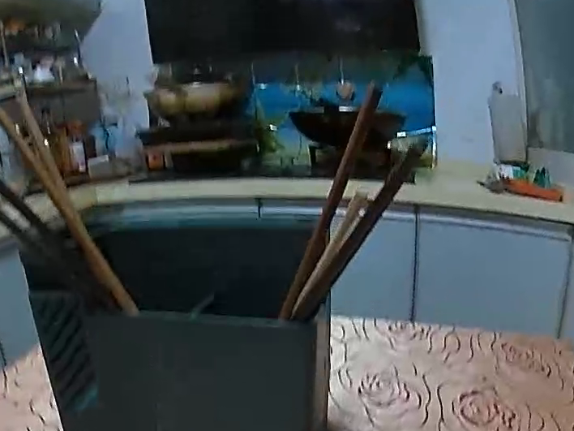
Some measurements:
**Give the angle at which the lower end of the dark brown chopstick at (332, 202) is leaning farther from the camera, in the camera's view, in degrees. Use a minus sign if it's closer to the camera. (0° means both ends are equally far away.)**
16

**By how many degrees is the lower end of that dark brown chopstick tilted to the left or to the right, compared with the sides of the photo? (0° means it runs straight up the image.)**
22° to the left

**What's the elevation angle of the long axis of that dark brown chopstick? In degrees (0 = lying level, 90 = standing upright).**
66°

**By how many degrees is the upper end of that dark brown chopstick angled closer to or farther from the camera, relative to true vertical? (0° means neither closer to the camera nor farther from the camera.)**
8° closer to the camera

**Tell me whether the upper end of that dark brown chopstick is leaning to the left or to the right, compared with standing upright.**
To the right

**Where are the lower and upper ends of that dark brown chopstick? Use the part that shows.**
(283, 320) and (377, 85)

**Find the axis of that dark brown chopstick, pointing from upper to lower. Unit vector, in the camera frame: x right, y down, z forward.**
(-0.34, 0.89, 0.31)

